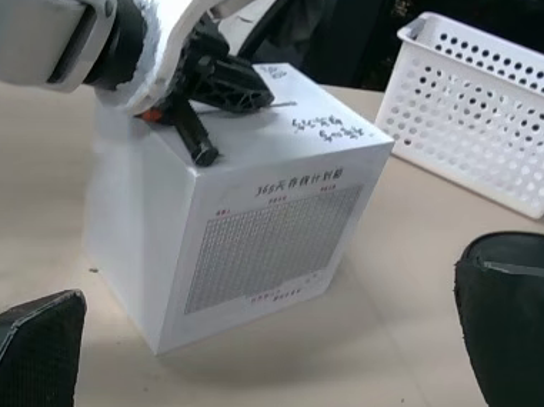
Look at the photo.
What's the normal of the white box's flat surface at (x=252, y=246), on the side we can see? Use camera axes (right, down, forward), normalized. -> [0.62, 0.51, -0.59]
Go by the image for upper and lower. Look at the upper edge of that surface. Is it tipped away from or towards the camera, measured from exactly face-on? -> Towards.
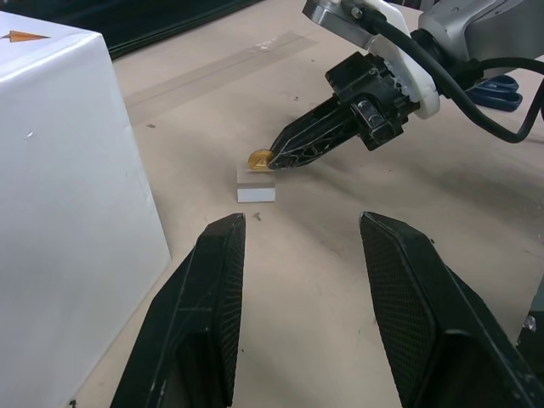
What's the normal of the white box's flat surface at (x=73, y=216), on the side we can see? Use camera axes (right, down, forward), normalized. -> [0.92, 0.28, -0.27]
